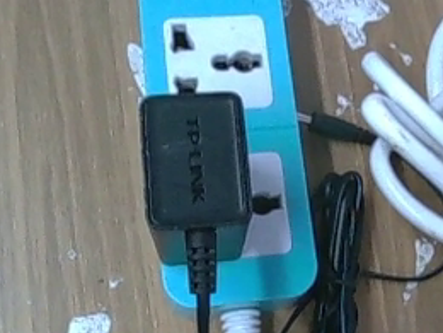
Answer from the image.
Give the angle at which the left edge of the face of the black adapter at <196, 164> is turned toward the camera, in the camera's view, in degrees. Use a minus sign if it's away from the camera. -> 0
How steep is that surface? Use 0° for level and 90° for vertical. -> 0°
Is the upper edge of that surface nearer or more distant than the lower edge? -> More distant
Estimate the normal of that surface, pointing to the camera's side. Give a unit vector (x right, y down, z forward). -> x=0.04, y=-0.31, z=-0.95
